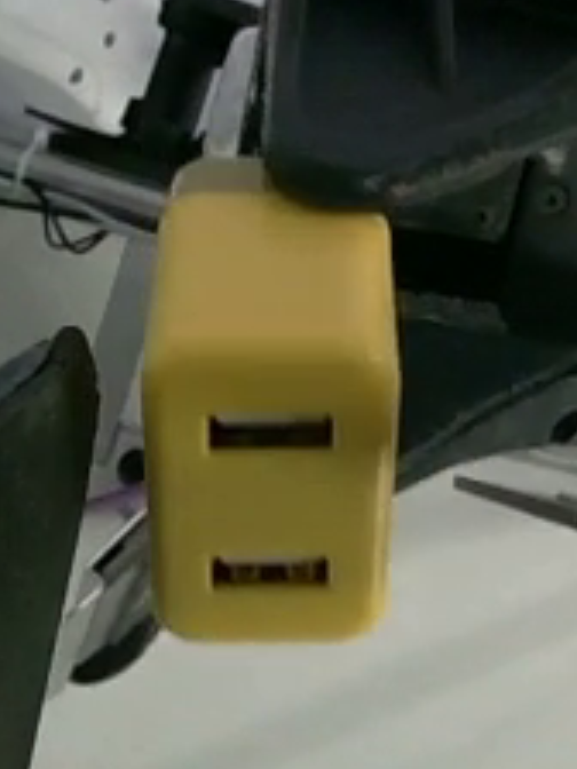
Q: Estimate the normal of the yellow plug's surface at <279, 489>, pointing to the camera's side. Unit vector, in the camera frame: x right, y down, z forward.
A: x=-0.02, y=0.55, z=-0.83
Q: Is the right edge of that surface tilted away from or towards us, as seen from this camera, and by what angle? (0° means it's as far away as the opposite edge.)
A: towards by 1°
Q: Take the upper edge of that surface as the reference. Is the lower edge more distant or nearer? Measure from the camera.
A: more distant
